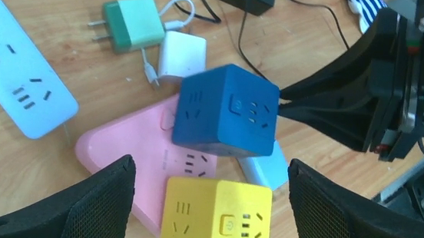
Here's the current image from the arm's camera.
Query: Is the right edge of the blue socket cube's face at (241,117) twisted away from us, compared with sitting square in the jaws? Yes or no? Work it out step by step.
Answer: Normal (right, down, forward): x=0.61, y=-0.08, z=-0.78
Line between the fingertips: x=1.00, y=0.02, z=0.00
Result: yes
